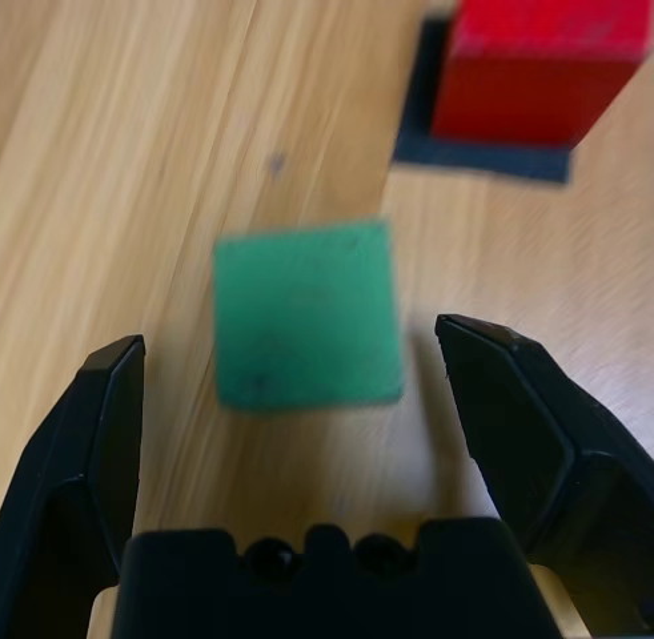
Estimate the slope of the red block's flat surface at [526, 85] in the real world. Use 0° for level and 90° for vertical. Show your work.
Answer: Normal (right, down, forward): (-0.21, 0.94, -0.25)
Up: (-0.04, -0.23, -0.97)
Result: 88 deg
